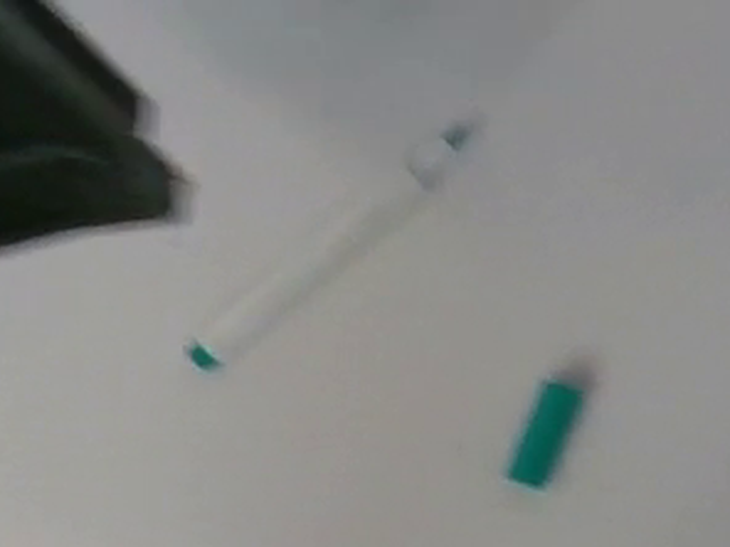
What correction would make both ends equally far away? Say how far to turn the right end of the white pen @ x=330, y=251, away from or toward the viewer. Turn it 7° away from the viewer.
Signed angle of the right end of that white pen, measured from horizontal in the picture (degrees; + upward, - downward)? 39
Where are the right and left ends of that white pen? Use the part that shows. x=482, y=129 and x=192, y=362
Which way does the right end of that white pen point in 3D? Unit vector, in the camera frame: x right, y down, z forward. x=0.79, y=-0.60, z=-0.10
